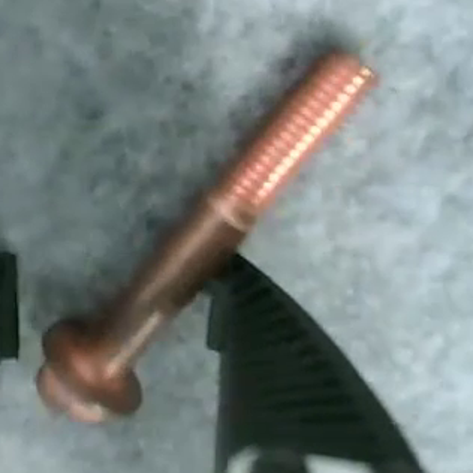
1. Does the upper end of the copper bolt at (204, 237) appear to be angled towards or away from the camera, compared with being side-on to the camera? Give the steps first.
Ends: upper (359, 57); lower (55, 411)
Axis, lower to upper (right, down, forward): x=0.63, y=-0.73, z=-0.27
Result: Towards.
